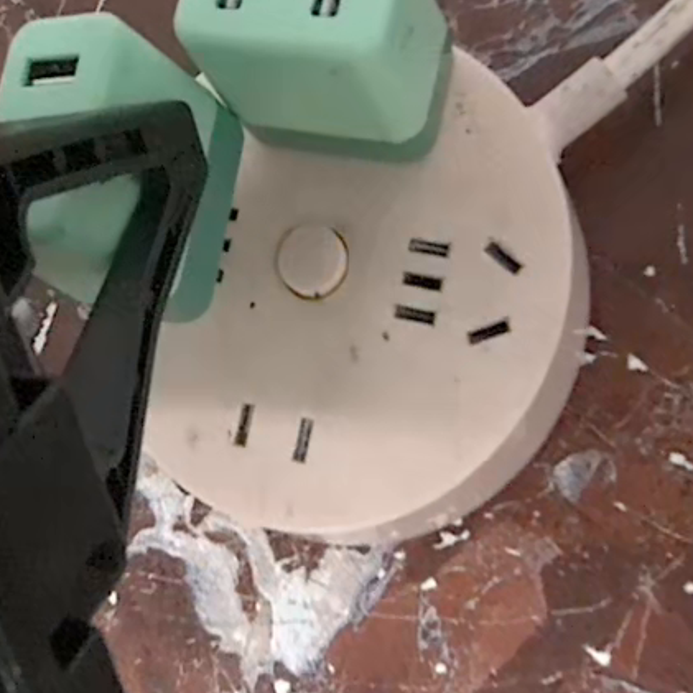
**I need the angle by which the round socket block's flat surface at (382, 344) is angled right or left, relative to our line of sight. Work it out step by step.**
Normal (right, down, forward): [-0.25, -0.13, -0.96]
Result: 13 degrees left.

